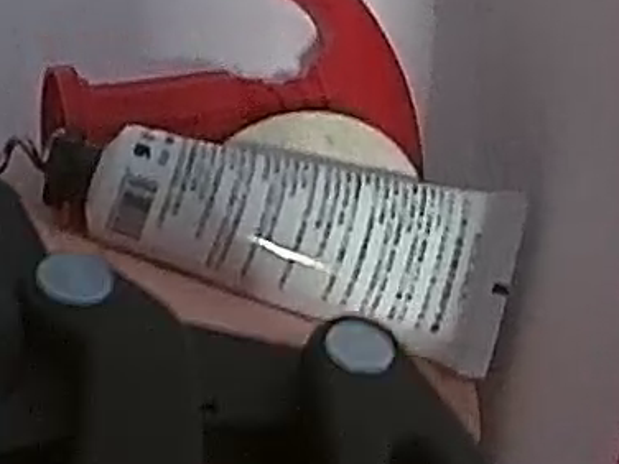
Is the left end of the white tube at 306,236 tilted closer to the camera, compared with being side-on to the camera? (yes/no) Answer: Yes.
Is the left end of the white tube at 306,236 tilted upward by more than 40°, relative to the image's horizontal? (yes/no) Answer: No.
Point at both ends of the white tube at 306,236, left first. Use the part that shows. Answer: 94,172 and 515,292
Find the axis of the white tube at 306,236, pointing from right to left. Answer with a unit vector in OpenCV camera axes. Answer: (-0.93, -0.30, -0.21)
